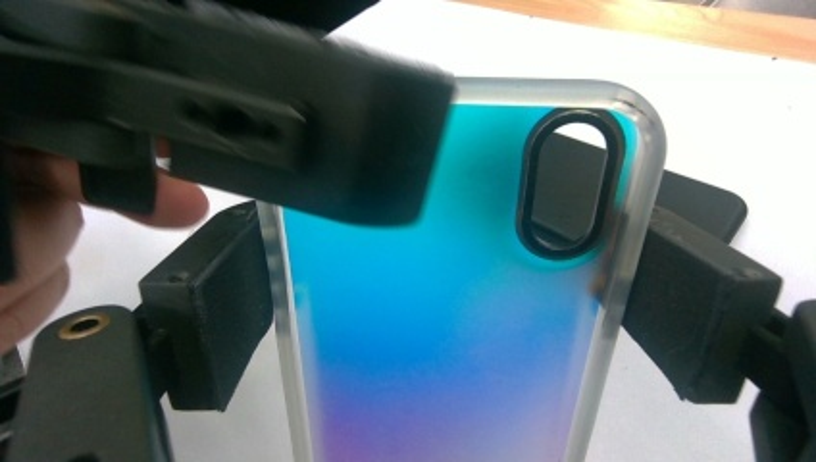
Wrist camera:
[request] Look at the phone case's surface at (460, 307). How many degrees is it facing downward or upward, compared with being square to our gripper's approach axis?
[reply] down by 4 degrees
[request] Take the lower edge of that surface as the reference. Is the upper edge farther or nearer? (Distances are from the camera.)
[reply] nearer
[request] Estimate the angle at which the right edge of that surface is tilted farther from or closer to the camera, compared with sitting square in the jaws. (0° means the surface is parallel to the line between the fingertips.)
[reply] closer by 2 degrees
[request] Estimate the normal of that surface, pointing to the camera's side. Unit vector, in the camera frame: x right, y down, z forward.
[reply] (-0.03, 0.38, -0.93)
